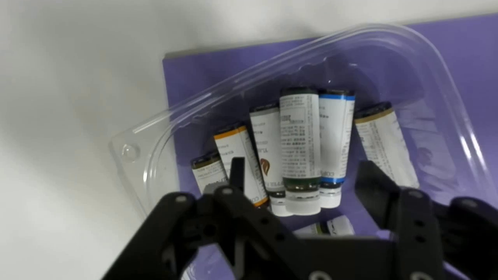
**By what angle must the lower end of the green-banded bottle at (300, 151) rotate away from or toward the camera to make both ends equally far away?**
turn it toward the camera by 14°

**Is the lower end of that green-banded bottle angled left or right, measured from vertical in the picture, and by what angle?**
right by 2°

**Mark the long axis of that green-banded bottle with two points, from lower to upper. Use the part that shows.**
(302, 215) and (298, 87)

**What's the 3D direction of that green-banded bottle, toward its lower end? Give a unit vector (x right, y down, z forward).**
x=0.06, y=0.98, z=0.19

